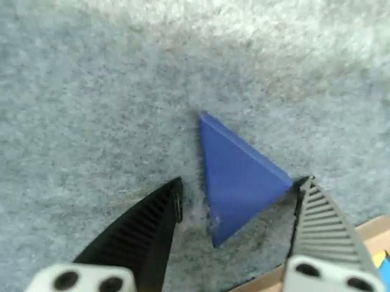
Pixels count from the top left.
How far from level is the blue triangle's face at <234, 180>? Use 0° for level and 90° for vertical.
3°.

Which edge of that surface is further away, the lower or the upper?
Lower.

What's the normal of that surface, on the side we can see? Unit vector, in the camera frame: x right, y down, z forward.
x=-0.07, y=0.46, z=-0.89

